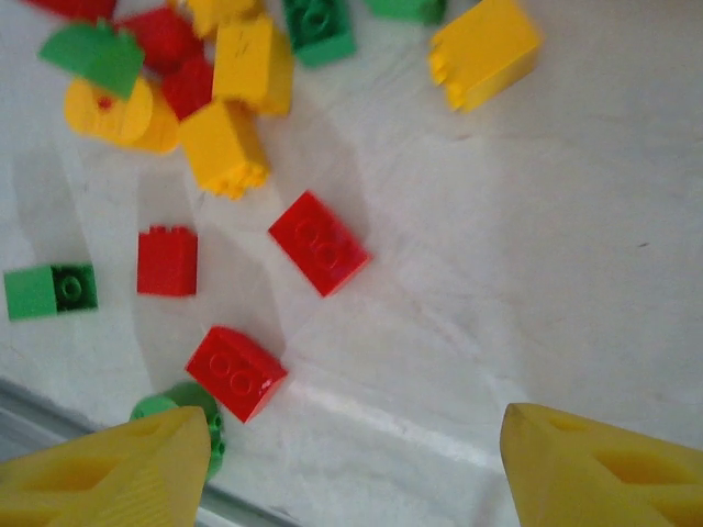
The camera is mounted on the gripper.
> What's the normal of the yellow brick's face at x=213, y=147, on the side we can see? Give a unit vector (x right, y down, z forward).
x=-0.25, y=0.01, z=-0.97
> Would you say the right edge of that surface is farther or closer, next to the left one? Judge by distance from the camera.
closer
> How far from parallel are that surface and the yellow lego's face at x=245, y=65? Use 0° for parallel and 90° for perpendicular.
0 degrees
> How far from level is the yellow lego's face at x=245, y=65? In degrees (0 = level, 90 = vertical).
0 degrees
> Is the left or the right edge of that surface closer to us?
right
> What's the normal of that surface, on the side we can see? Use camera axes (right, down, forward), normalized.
x=-0.25, y=0.02, z=-0.97
